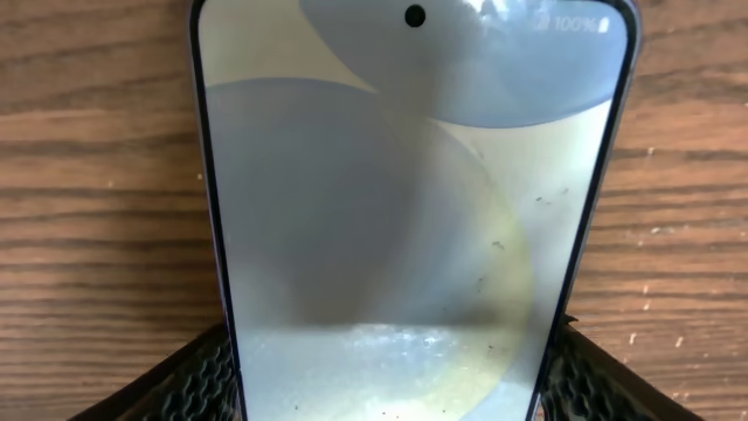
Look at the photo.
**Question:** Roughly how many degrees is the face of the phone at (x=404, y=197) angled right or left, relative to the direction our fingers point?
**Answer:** 0°

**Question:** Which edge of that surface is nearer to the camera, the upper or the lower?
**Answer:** Upper

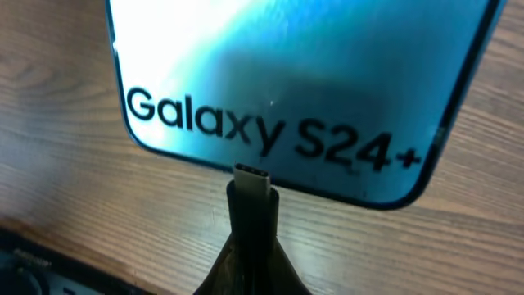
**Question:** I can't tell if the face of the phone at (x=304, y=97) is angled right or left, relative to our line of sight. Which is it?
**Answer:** Left

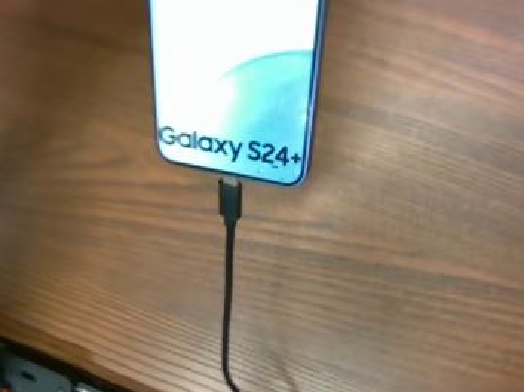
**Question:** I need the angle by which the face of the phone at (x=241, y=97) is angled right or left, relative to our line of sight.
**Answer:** Left by 22°

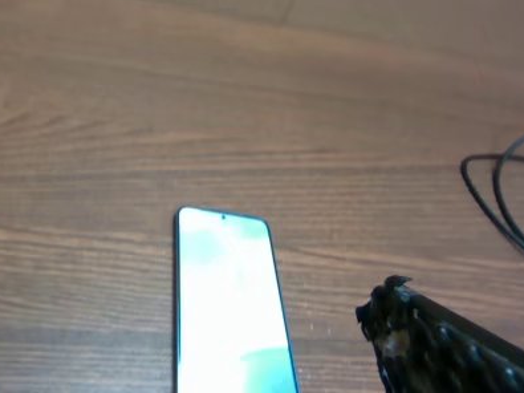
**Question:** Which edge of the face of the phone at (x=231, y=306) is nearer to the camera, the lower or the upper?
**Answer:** Lower

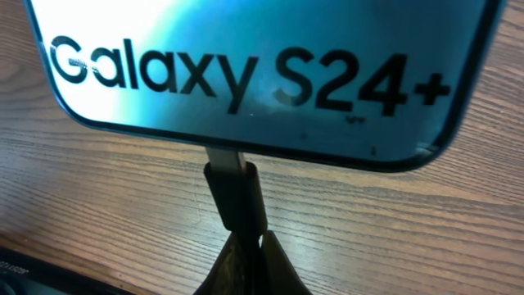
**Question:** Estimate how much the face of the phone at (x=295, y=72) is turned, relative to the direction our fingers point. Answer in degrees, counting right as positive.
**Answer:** -11

